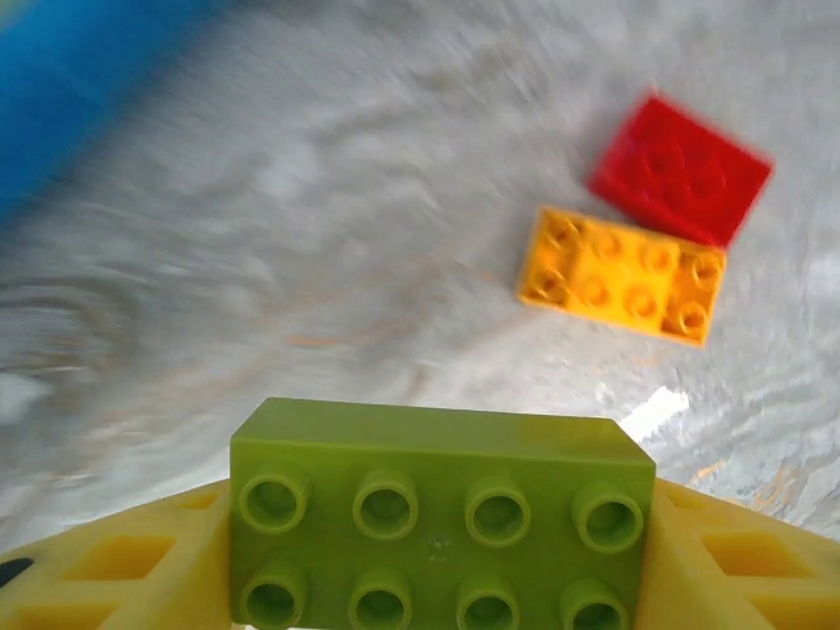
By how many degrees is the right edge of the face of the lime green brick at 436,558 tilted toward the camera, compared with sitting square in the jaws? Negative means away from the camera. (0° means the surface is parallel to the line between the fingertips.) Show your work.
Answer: Normal (right, down, forward): (-0.03, 0.13, -0.99)
Line between the fingertips: (1.00, 0.00, -0.03)
Result: 0
